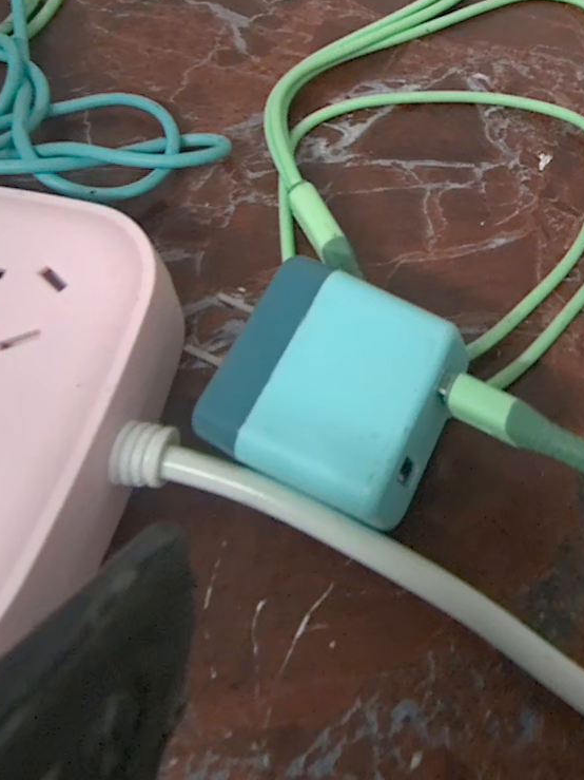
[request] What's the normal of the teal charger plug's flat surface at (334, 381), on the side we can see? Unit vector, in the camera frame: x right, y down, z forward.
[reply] x=-0.31, y=-0.27, z=-0.91
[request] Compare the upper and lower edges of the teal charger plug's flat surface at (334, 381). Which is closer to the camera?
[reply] The lower edge
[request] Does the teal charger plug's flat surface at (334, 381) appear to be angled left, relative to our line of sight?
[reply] Yes
